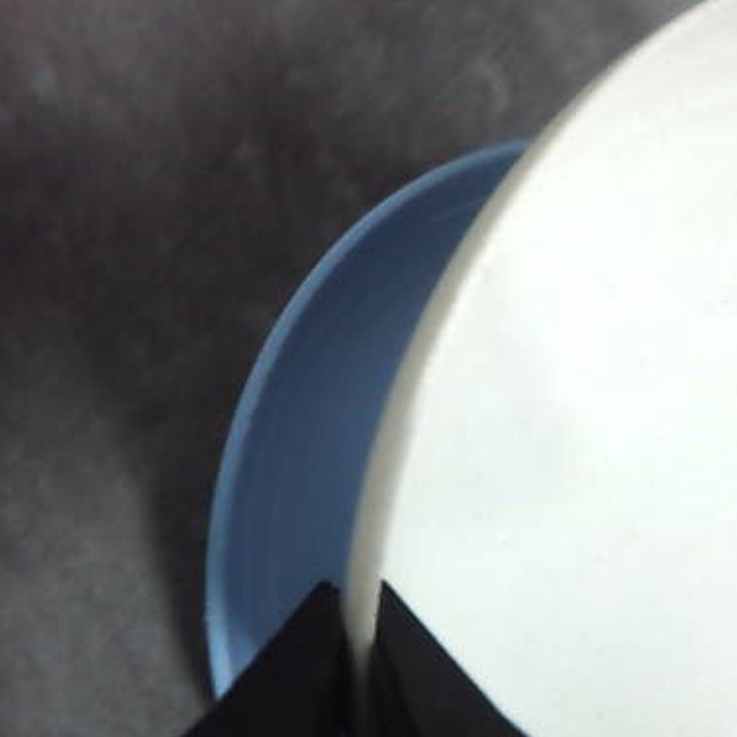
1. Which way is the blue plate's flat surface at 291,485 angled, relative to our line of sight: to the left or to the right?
Right
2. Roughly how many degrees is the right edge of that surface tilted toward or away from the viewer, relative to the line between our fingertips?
Away by 38 degrees
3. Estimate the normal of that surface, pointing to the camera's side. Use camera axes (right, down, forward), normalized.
[0.62, -0.02, -0.78]
